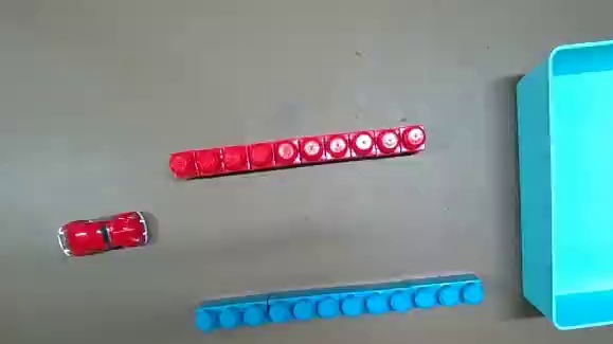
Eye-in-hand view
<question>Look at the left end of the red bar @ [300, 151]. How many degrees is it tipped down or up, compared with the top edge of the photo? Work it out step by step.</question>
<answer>Ends: left [169, 166]; right [426, 138]
Result: 6 degrees down</answer>
